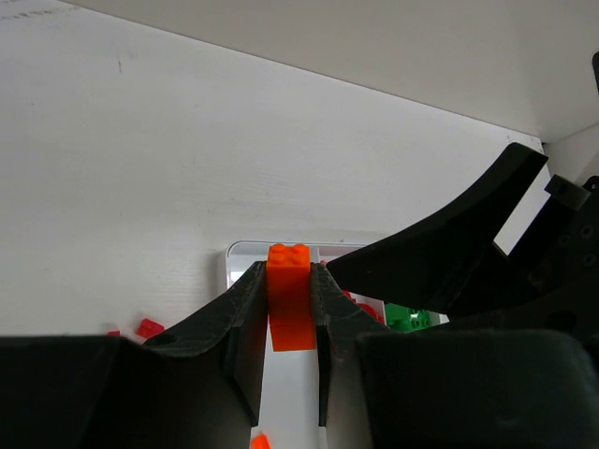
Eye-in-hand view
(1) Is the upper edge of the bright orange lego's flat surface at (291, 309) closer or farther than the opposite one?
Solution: Closer.
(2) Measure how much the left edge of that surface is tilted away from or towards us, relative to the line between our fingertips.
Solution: 3 degrees towards.
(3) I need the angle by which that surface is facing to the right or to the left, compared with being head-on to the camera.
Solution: 2 degrees right.
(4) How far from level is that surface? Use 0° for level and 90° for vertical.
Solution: 46 degrees.
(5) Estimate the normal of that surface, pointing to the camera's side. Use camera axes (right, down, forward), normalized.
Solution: [0.04, 0.38, -0.92]
